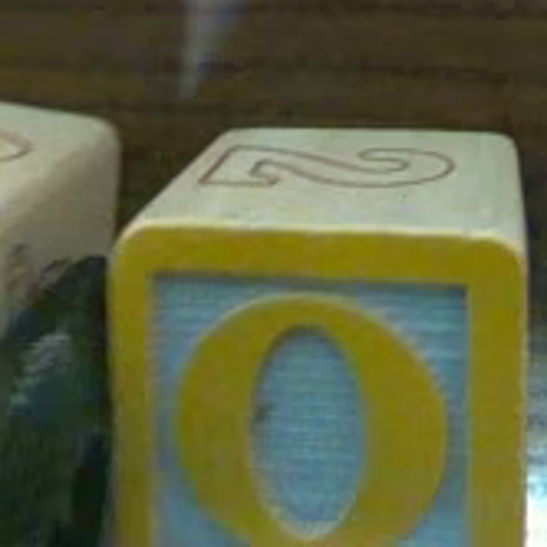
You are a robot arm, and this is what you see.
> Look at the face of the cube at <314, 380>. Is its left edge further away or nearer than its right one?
Further away
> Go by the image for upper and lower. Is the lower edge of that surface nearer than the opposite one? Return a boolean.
False
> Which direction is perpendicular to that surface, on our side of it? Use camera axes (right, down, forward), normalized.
[-0.17, 0.30, -0.94]
